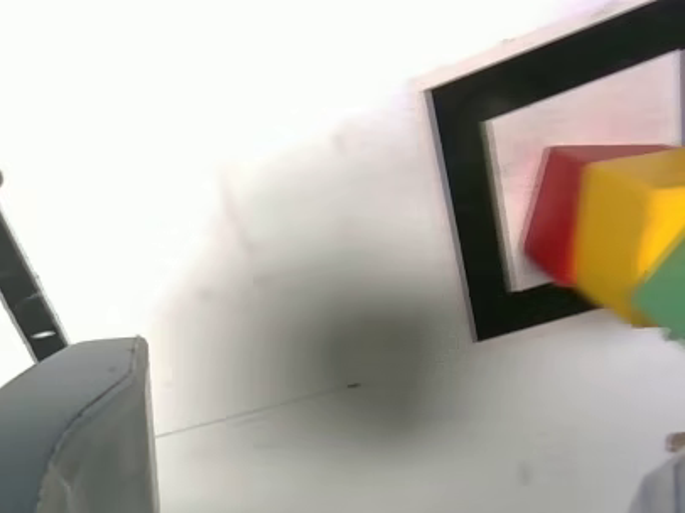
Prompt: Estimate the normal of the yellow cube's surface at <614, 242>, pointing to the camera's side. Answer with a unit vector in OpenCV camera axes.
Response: (-0.99, 0.09, -0.09)

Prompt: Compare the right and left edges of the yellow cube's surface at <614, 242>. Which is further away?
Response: the left edge

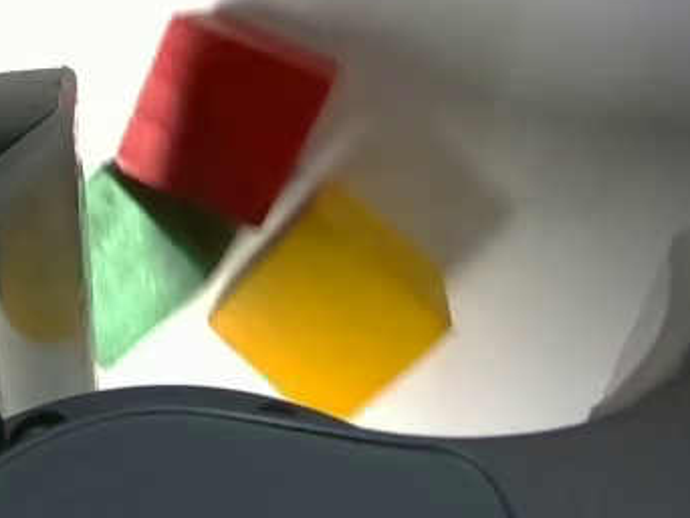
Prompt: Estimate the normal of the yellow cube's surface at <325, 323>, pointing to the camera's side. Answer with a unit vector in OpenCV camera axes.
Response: (-0.05, 0.30, -0.95)

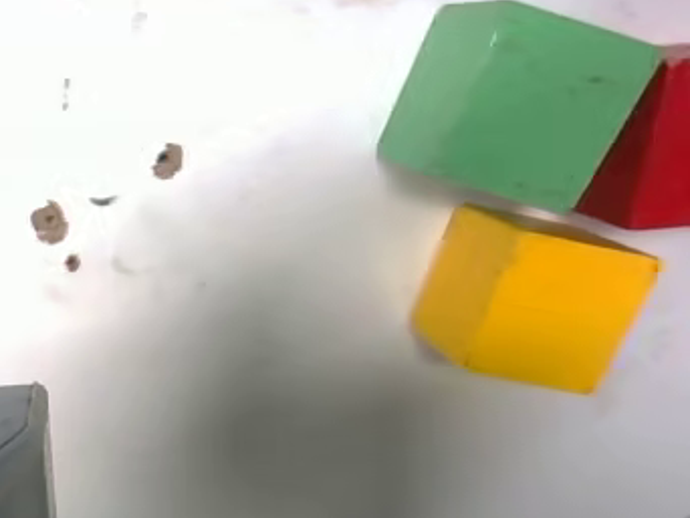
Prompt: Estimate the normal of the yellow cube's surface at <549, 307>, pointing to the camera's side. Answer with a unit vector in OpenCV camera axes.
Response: (0.30, 0.27, -0.92)

